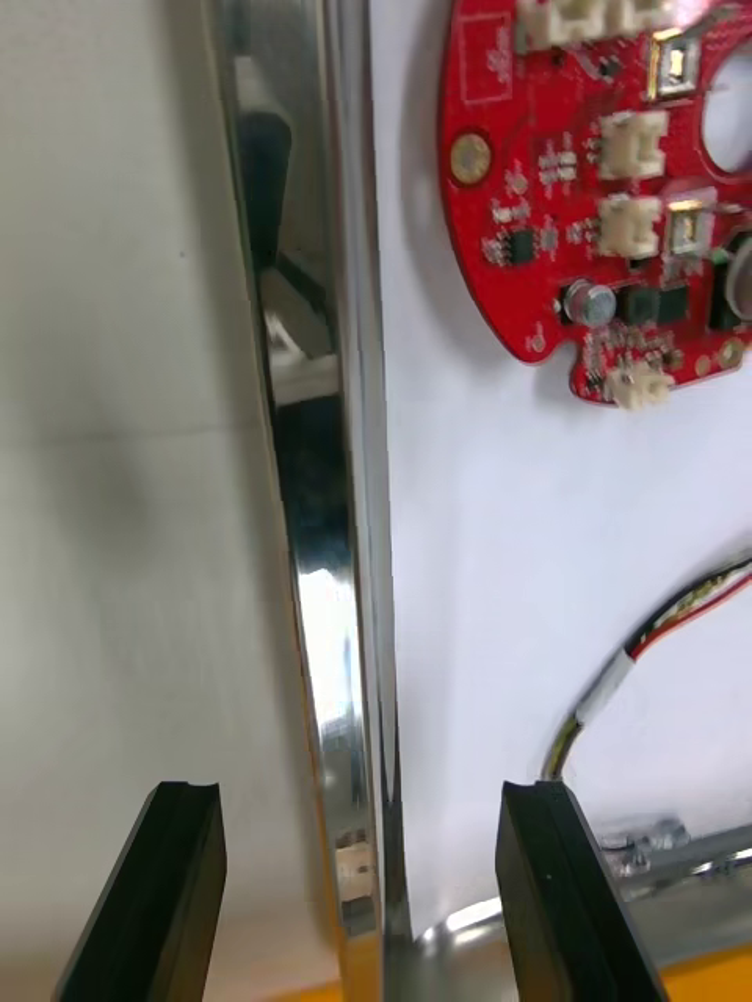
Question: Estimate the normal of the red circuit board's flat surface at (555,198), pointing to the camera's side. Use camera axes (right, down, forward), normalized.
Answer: (0.19, 0.41, -0.89)

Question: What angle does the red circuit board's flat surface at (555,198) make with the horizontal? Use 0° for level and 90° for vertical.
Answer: 5 degrees.

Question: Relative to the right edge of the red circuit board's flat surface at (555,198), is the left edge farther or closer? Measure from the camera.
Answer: Closer.

